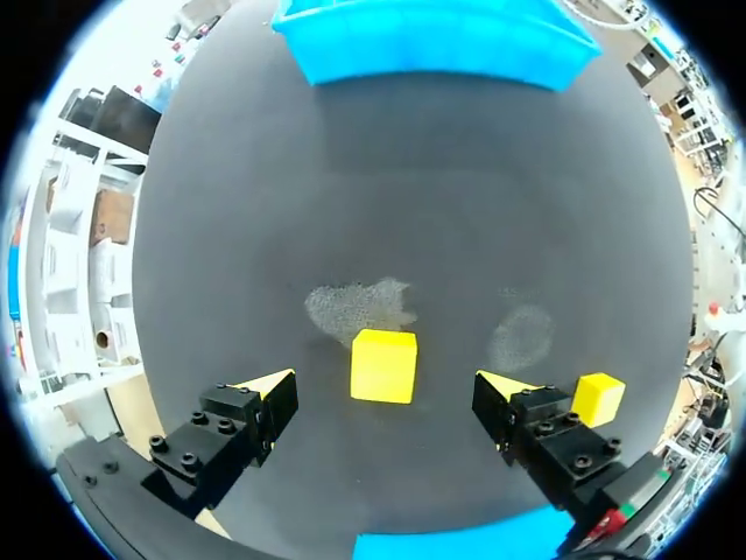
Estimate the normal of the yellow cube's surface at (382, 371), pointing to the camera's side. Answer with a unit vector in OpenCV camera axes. (-0.10, -0.03, -0.99)
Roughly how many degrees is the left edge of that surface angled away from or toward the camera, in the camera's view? 3 degrees away from the camera.
